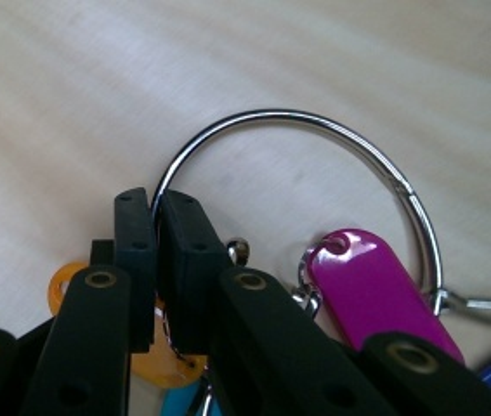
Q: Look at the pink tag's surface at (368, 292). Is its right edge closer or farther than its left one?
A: farther
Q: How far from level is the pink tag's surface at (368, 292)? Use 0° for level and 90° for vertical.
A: 6°
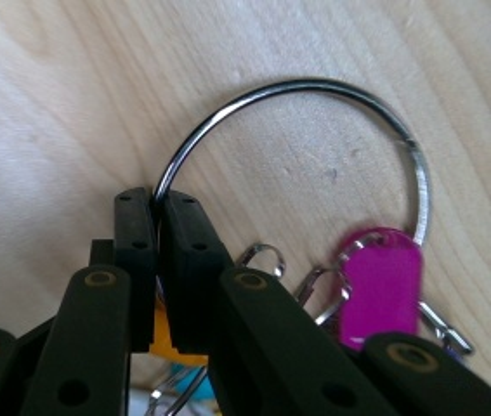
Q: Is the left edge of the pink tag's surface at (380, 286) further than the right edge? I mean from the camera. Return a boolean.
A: false
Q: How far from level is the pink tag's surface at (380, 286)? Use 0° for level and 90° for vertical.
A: 9°
